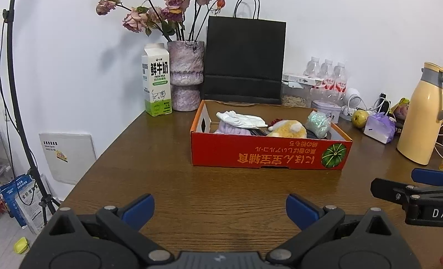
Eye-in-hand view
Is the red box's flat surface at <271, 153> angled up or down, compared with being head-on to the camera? Down
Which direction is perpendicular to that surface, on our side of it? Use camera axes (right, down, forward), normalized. (-0.01, 0.46, -0.89)
